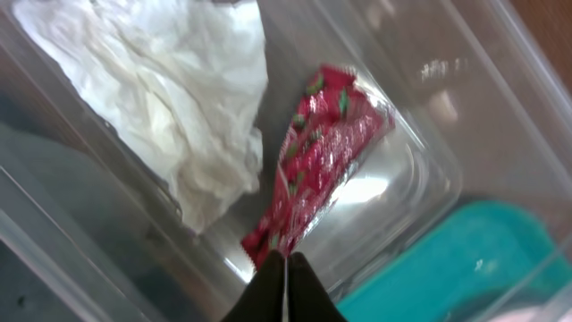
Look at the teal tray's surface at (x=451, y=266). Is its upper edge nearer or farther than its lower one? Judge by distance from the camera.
Nearer
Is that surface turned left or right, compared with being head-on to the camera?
Right
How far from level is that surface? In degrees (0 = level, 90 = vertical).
1°
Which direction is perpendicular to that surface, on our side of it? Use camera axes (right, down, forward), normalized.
[0.08, 0.09, -0.99]
